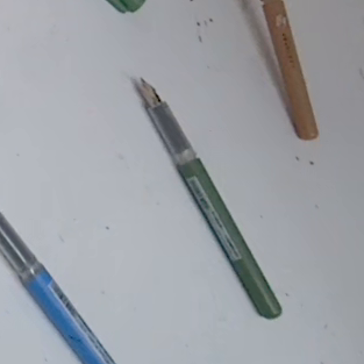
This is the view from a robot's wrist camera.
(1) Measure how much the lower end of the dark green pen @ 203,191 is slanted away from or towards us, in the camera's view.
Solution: away by 4 degrees
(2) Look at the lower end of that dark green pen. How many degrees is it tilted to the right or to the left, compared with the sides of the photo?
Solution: right by 29 degrees
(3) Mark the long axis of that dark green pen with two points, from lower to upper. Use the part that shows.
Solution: 274,318 and 140,78
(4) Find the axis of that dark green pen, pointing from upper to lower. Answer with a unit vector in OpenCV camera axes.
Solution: [0.45, 0.89, 0.04]
